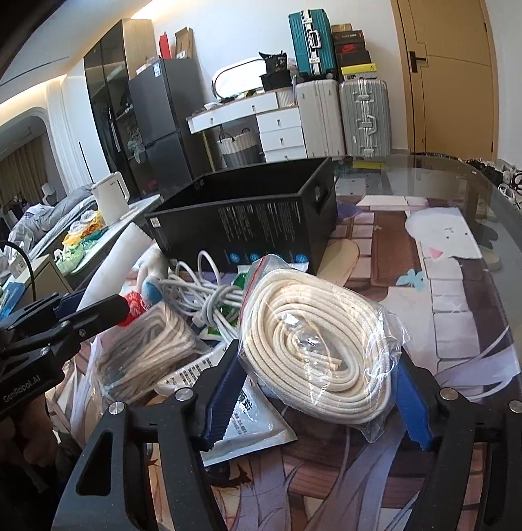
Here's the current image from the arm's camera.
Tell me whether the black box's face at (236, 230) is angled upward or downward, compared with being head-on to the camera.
Downward

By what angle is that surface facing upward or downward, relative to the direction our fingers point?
27° downward

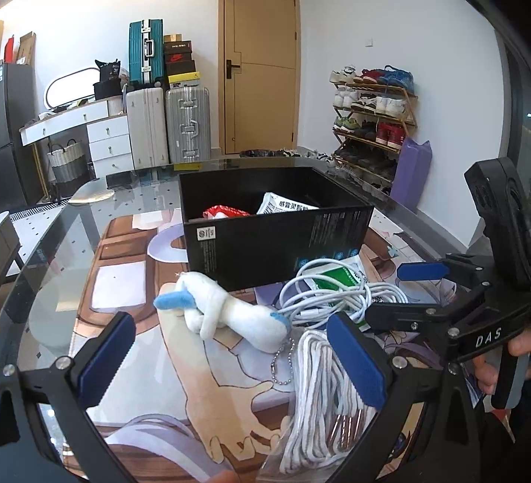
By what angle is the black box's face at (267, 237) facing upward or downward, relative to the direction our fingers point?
20° downward

